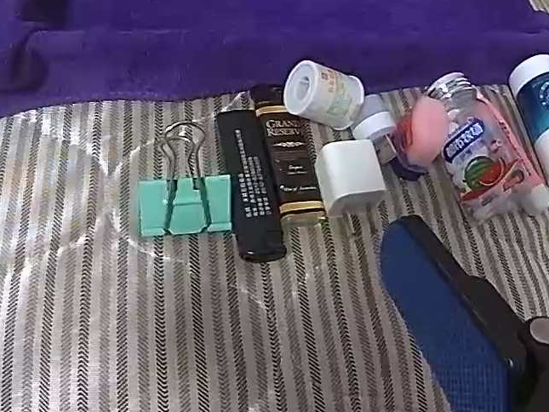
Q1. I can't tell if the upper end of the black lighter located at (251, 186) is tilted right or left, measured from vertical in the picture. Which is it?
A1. Left

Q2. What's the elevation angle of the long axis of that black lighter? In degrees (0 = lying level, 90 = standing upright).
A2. 0°

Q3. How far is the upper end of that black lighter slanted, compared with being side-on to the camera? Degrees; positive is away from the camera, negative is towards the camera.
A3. 27

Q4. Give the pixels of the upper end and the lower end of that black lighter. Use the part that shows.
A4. (238, 108) and (263, 263)

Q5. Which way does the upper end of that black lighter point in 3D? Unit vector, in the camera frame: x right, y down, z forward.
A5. [-0.17, -0.90, 0.41]

